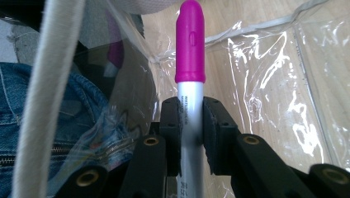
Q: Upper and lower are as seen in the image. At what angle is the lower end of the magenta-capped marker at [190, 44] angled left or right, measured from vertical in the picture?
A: 0 deg
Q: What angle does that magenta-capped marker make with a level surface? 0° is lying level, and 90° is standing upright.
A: 0 deg
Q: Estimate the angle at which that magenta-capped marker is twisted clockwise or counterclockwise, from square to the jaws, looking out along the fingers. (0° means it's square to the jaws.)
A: 0 deg
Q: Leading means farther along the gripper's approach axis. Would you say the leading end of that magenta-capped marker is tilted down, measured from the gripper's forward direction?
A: No
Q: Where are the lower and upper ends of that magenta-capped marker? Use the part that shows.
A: [190, 82] and [190, 0]
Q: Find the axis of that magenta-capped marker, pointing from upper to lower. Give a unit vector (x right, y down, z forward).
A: (0.00, 1.00, -0.05)
